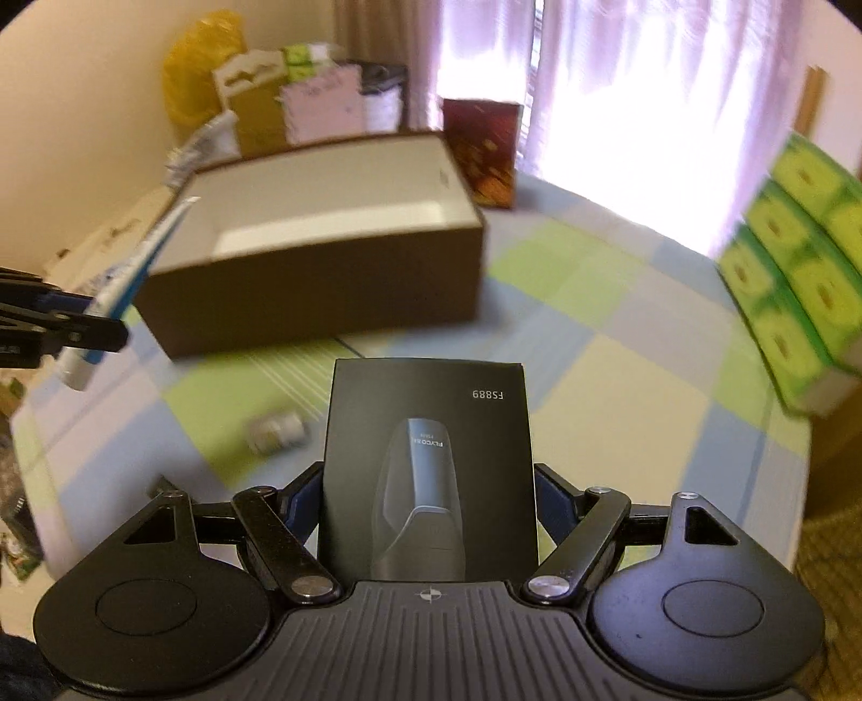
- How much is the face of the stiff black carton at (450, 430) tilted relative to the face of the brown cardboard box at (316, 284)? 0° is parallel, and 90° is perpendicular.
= 82°.
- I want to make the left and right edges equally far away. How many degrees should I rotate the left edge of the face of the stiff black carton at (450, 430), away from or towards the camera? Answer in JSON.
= {"turn": "away", "degrees": 5}
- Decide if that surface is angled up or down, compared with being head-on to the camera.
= Up.
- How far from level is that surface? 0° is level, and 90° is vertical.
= 9°.
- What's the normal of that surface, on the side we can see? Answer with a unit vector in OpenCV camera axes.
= (0.03, -0.52, -0.86)
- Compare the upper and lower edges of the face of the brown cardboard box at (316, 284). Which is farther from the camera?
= Lower.
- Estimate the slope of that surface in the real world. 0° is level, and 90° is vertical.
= 89°.
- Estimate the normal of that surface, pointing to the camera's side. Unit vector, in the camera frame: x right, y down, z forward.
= (0.14, 0.78, -0.62)
